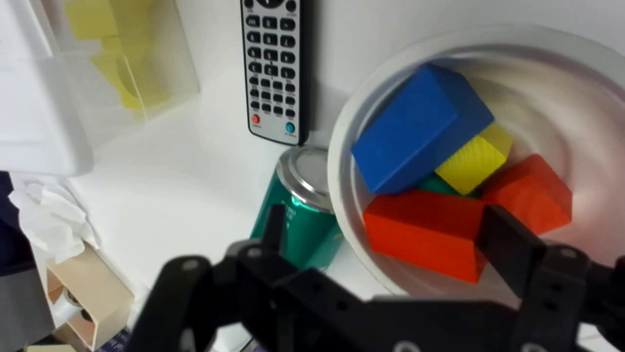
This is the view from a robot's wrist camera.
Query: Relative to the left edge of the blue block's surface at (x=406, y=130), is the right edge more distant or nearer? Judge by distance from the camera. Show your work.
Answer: Normal (right, down, forward): x=-0.65, y=-0.09, z=-0.76
Result: Nearer.
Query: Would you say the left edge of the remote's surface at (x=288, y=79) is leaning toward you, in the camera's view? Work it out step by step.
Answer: Normal (right, down, forward): x=-0.49, y=0.42, z=-0.76
Result: Nope.
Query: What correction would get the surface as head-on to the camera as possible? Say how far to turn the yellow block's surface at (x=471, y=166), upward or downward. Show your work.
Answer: Normal (right, down, forward): x=-0.39, y=0.44, z=-0.81
Result: Turn it 25° up.
